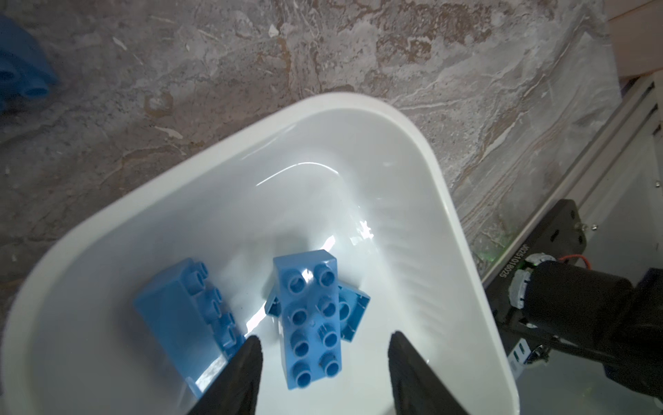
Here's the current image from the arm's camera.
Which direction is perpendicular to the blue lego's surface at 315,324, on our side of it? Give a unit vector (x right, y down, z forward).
(0.33, 0.08, -0.94)
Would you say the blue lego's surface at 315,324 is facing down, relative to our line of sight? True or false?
true
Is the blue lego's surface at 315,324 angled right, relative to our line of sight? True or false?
true
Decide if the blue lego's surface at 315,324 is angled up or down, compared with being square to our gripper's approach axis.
up
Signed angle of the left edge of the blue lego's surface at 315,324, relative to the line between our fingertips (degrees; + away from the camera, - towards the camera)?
-17
